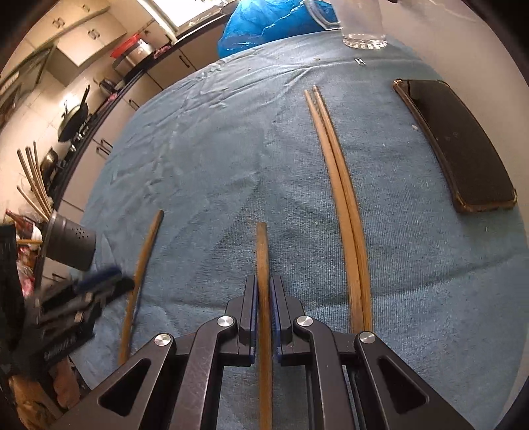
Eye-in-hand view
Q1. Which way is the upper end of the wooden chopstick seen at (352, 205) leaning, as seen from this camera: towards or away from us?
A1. Away from us.

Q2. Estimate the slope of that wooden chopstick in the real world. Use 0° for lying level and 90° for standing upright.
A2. 1 deg.

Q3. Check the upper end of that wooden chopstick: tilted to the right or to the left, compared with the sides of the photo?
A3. To the left.

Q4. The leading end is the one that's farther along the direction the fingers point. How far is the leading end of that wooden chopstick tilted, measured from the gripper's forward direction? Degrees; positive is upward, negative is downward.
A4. 53

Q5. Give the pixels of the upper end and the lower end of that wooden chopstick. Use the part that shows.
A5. (313, 86) and (367, 331)

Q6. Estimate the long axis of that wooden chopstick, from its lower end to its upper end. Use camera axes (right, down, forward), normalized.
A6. (-0.02, -0.90, 0.44)

